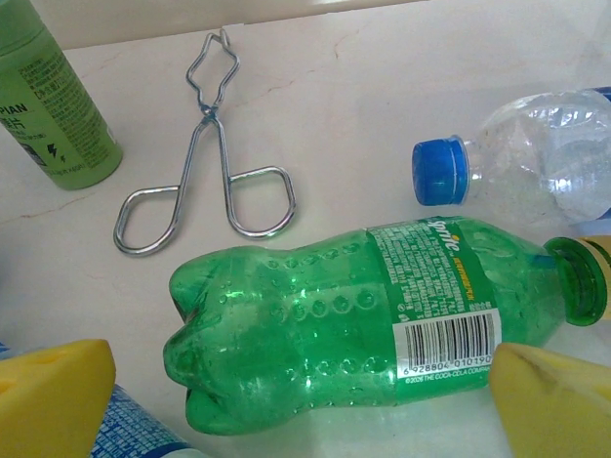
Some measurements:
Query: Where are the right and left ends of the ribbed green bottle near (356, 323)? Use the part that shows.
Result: (563, 268) and (165, 372)
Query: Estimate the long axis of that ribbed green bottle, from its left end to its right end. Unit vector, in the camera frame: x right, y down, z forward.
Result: x=0.97, y=-0.25, z=0.02
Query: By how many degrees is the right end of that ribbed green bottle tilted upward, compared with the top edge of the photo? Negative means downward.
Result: 15
